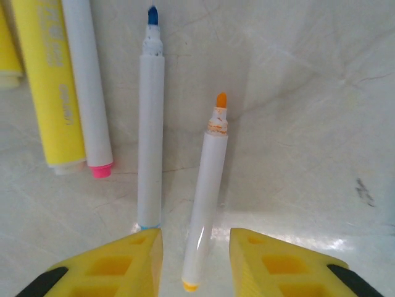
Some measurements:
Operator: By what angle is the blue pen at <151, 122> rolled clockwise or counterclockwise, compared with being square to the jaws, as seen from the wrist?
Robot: 4° CW
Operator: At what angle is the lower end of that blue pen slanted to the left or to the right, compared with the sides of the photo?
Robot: 1° left
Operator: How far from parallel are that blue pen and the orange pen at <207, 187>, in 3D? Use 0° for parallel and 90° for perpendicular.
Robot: 5°
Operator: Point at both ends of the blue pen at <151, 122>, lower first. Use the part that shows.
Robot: <148, 229> and <154, 5>
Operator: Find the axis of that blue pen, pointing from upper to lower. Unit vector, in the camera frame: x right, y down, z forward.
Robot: [-0.06, 0.98, 0.21]
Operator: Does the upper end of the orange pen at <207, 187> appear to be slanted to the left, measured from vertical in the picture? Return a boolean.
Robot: false
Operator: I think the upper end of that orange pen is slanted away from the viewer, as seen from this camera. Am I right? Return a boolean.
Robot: false
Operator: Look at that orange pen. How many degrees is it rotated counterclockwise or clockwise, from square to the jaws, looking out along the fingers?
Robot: 9° CW
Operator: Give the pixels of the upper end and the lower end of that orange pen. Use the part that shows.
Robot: <223, 92> and <189, 291>
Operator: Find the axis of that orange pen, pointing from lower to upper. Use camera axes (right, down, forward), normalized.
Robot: [0.15, -0.96, -0.24]
